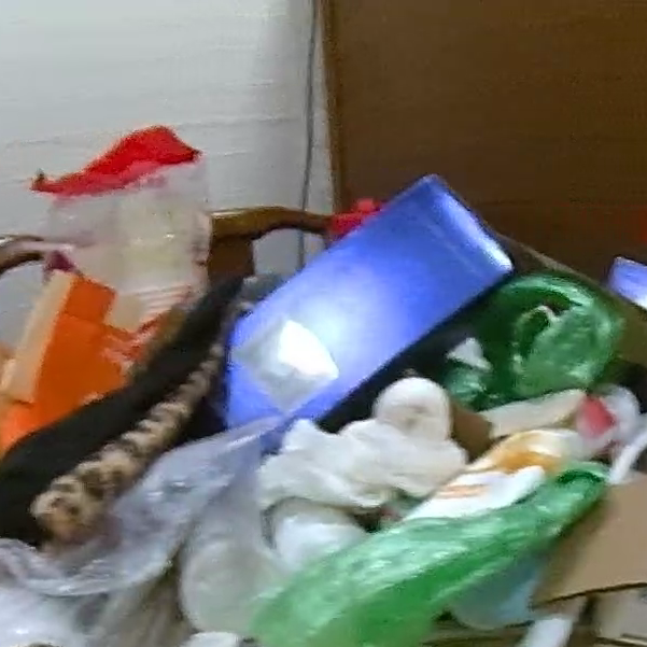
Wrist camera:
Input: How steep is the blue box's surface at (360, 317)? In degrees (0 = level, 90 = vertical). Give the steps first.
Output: Normal (right, down, forward): [-0.16, -0.29, -0.94]
Up: [-0.08, -0.99, -0.12]
Result: 66 degrees.
